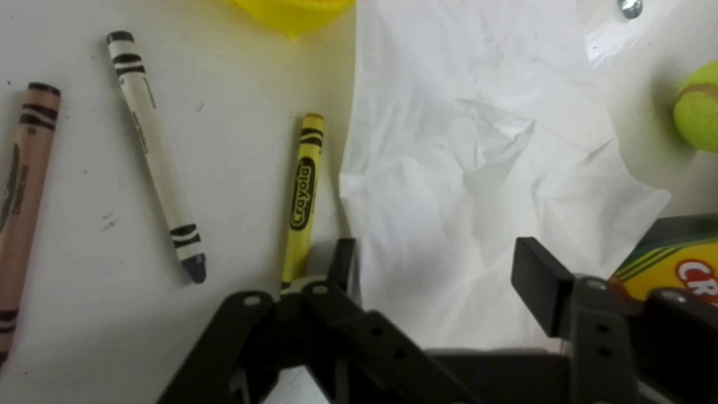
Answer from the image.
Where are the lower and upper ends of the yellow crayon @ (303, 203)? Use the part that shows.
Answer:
(291, 292) and (316, 114)
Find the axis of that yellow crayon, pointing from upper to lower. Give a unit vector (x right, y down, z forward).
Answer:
[-0.10, 0.97, -0.21]
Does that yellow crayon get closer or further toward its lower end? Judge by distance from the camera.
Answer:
Closer.
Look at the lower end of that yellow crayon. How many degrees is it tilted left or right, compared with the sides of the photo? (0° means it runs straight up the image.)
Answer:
8° left.
